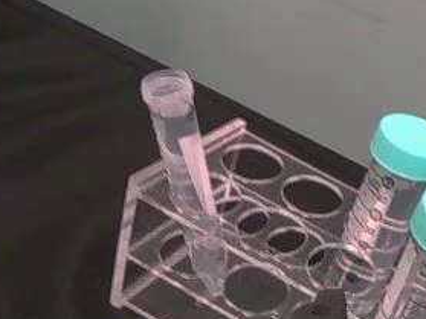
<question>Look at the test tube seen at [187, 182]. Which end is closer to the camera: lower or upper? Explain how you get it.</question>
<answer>Ends: upper [156, 71]; lower [219, 295]
Axis, lower to upper (right, down, forward): [-0.20, -0.81, -0.55]
Result: The upper end</answer>
